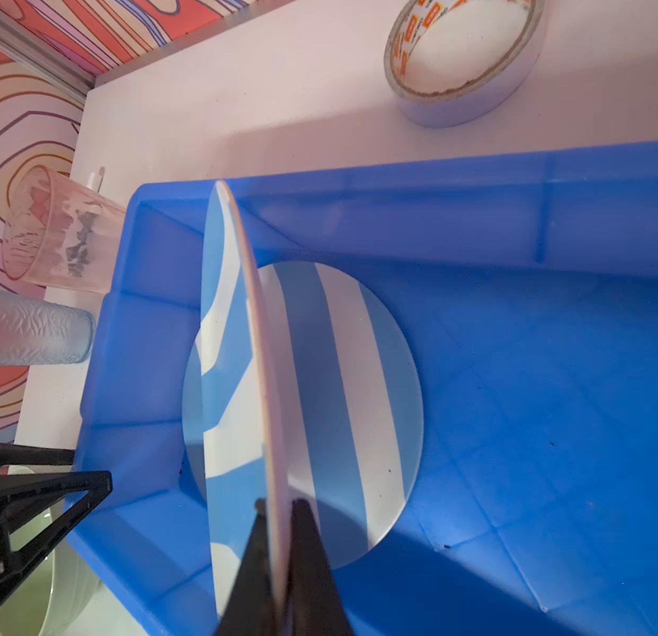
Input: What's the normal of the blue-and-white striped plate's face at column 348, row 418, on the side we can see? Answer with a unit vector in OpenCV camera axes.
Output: x=-0.45, y=-0.14, z=-0.88
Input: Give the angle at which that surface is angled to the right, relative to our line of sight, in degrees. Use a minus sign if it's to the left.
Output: -24
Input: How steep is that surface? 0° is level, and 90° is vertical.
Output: 1°
